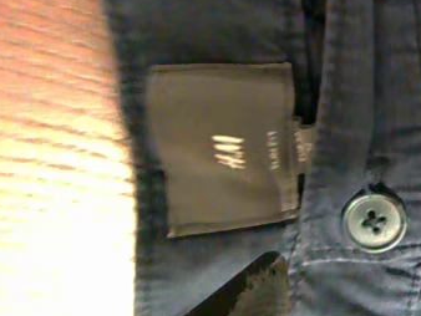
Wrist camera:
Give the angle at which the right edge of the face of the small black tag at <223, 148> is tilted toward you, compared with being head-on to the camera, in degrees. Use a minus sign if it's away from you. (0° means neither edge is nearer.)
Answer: 1
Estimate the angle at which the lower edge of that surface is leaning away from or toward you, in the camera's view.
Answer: Away from me by 14 degrees.
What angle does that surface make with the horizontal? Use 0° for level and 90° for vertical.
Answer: 0 degrees.
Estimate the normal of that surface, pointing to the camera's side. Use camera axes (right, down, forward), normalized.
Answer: (-0.05, 0.27, -0.96)
